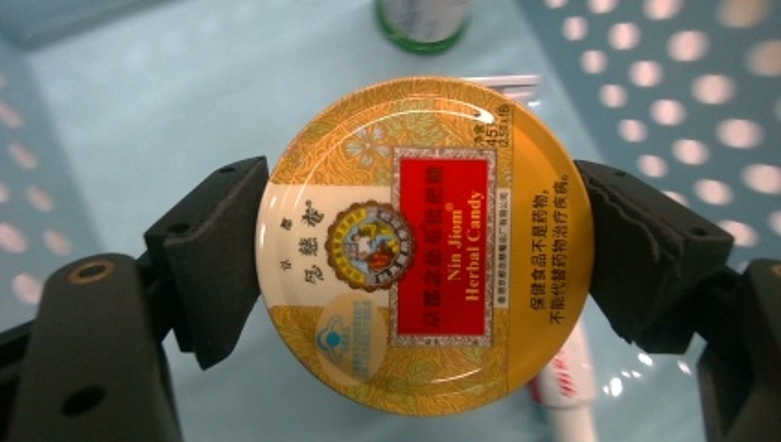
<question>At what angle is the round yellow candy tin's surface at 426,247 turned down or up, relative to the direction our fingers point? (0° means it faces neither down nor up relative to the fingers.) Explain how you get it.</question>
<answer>Normal (right, down, forward): [0.03, -0.01, -1.00]
Fingers: [0.00, -0.30, 0.95]
Result: 18 degrees up</answer>
